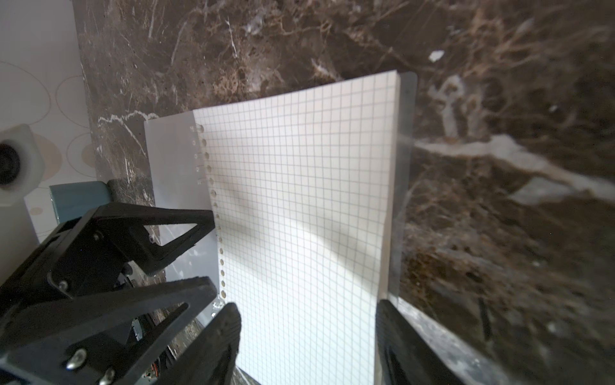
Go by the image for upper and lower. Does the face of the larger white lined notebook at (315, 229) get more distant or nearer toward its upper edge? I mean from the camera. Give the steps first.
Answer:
Normal (right, down, forward): [-0.60, 0.16, -0.78]
Result: Nearer.
